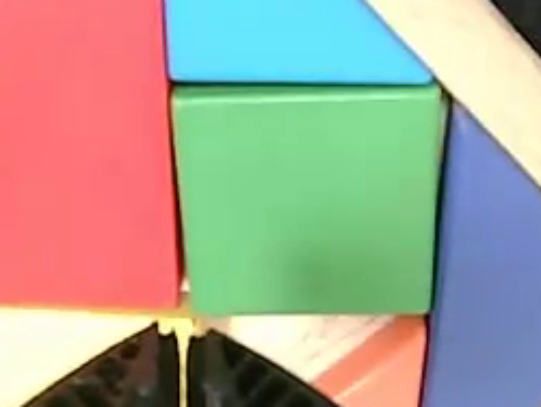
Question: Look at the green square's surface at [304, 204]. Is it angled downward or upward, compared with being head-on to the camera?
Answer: downward

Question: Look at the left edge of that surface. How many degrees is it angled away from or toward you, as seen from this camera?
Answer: toward me by 1°

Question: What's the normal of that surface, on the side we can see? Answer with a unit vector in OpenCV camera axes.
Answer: [-0.01, 0.45, -0.89]

